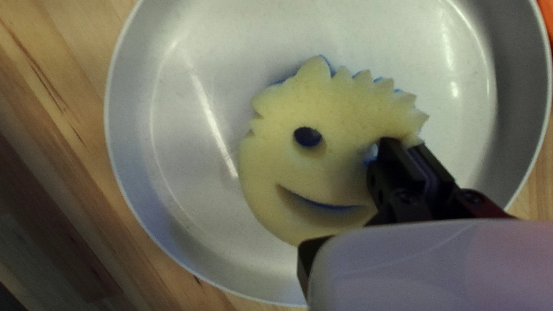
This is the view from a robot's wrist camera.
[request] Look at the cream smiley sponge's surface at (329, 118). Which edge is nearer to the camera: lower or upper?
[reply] The upper edge.
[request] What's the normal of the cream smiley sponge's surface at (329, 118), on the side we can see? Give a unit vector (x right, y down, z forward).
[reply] x=-0.15, y=0.33, z=-0.93
